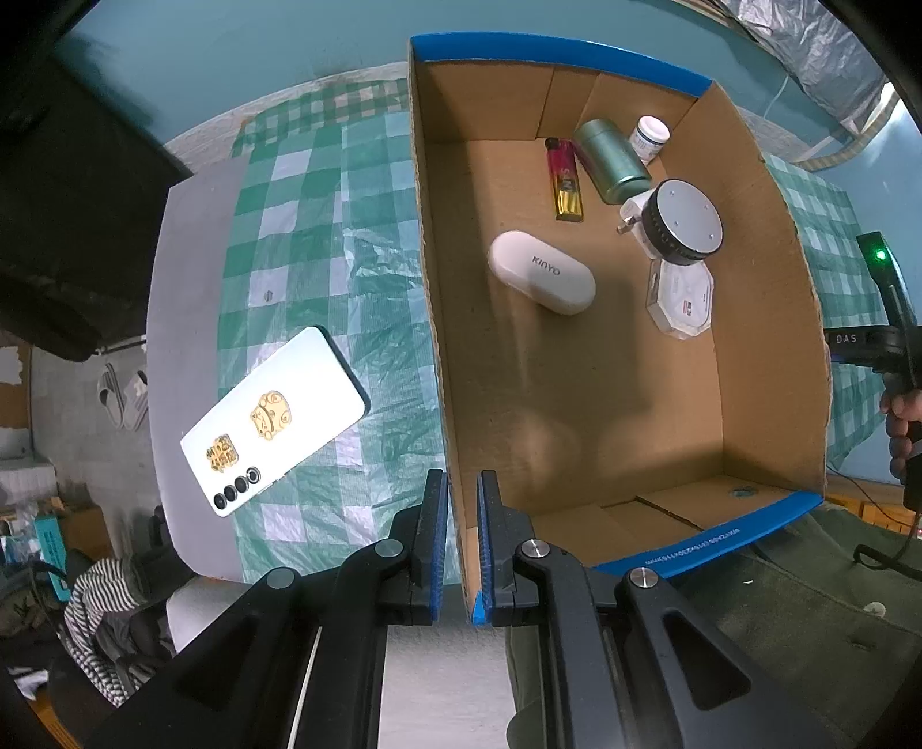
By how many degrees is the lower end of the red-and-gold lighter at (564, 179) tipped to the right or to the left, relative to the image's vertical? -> Right by 8°.
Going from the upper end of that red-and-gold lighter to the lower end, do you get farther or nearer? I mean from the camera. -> Nearer.
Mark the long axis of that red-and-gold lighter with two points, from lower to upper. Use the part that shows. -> (569, 221) and (557, 137)
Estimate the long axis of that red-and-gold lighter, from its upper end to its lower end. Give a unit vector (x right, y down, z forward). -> [-0.02, 1.00, -0.08]
